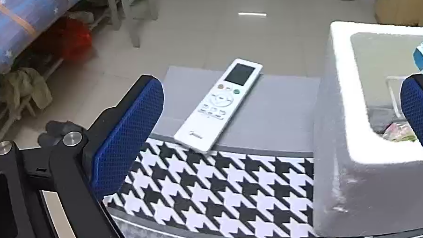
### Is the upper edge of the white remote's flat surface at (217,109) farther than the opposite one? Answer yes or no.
yes

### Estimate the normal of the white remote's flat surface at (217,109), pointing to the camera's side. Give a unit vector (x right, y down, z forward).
x=-0.07, y=-0.65, z=-0.75

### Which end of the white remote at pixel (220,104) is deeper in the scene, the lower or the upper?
the upper end

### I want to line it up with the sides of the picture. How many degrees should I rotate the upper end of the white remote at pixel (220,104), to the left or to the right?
turn it 36° to the left

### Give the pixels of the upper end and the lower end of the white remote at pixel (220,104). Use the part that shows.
(253,58) and (188,149)

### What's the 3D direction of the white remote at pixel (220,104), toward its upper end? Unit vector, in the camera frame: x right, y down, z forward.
x=0.48, y=-0.68, z=0.55

